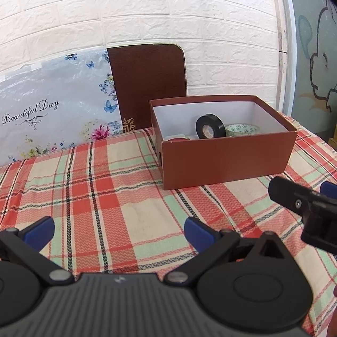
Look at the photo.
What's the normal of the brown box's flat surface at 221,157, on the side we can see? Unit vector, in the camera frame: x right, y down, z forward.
[0.17, 0.67, -0.73]
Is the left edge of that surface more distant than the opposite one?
No
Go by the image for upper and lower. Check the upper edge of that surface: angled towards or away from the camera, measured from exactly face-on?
Towards
